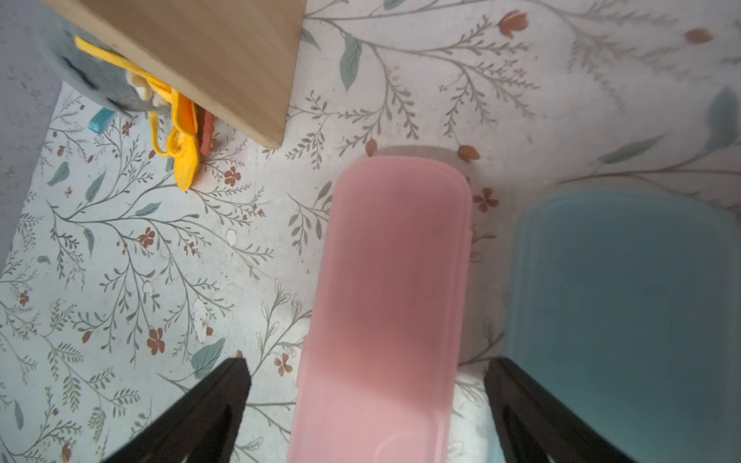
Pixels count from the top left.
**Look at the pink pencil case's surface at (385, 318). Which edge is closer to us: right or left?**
right

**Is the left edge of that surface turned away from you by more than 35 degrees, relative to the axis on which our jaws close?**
no

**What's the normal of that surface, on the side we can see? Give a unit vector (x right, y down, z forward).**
(-0.28, -0.14, -0.95)

